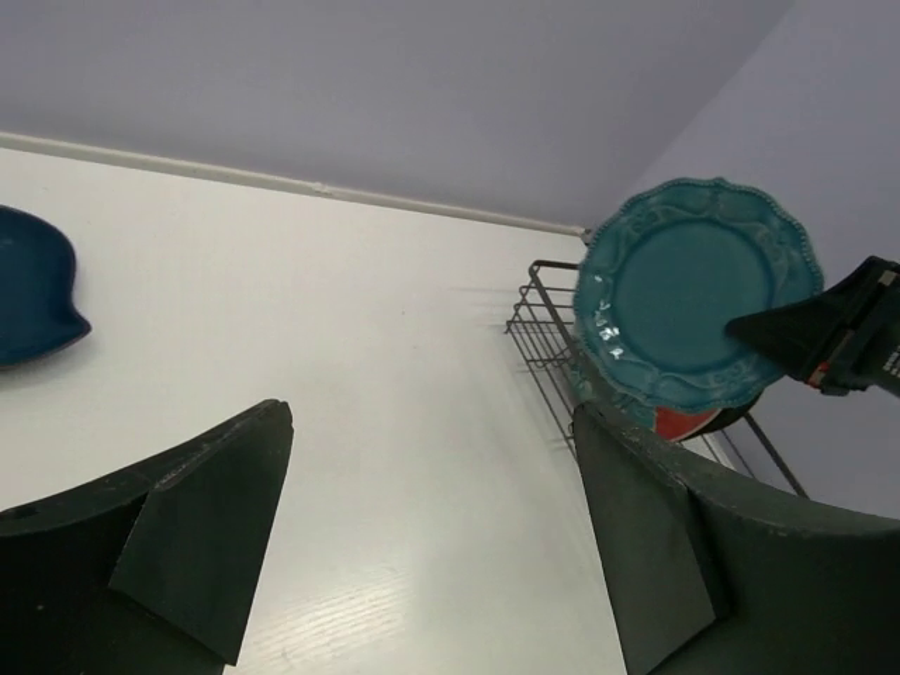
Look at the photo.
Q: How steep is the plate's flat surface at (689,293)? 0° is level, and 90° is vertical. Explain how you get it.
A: Normal (right, down, forward): x=-0.52, y=-0.04, z=-0.85
Up: x=0.47, y=-0.60, z=-0.64
Result: 71°
